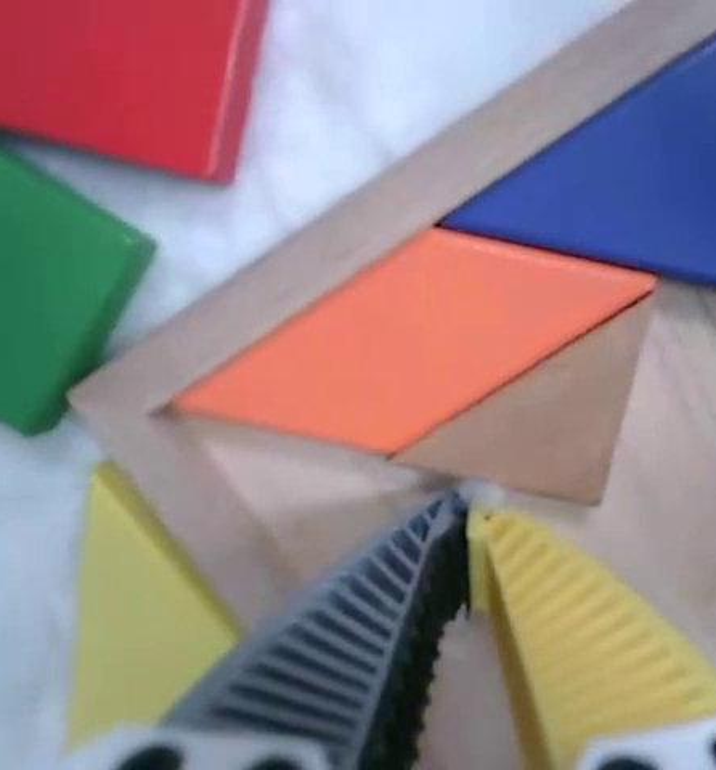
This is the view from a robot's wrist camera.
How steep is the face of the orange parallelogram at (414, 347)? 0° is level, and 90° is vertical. 1 deg
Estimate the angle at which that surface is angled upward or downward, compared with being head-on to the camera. 7 deg downward
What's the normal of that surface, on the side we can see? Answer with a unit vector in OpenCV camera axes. [-0.19, 0.18, -0.97]
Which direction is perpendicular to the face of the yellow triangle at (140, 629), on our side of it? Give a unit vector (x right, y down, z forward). [-0.13, 0.12, -0.98]
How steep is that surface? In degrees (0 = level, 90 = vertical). 4 deg
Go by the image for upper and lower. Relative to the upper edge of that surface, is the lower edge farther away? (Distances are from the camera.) yep
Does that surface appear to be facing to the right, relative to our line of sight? nope
